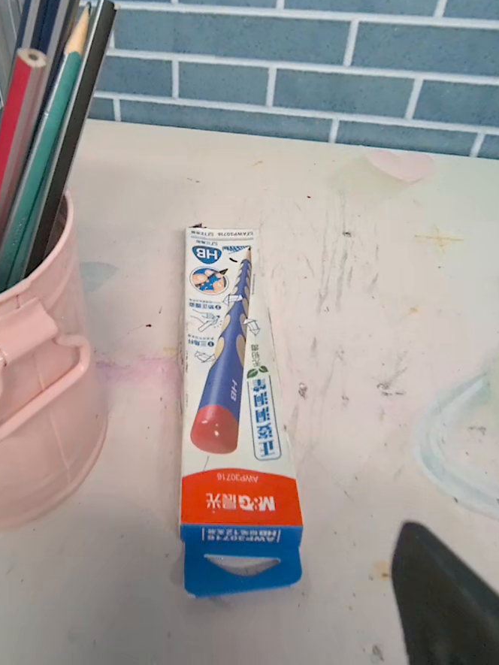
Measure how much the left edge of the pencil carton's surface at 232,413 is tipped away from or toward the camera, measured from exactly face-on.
toward by 7°
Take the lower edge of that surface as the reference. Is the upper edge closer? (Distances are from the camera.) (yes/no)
no
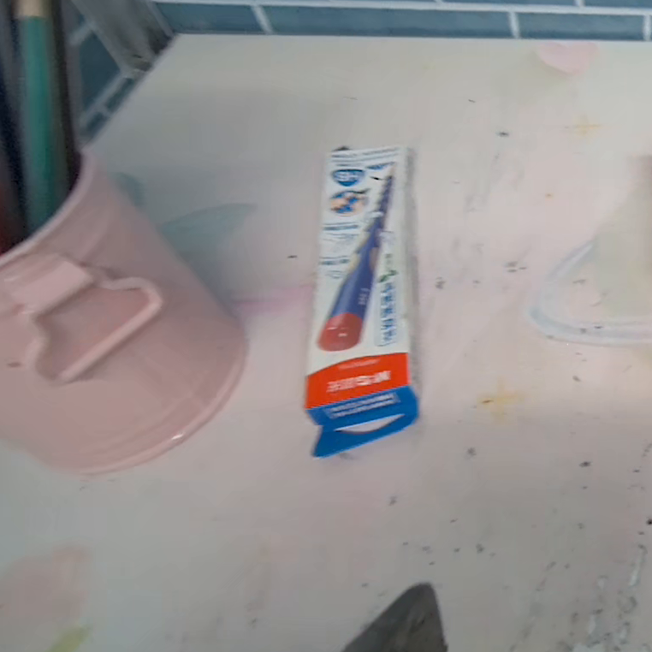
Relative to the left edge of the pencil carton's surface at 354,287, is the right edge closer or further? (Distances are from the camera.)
closer
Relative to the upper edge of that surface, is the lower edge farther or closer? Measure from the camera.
closer
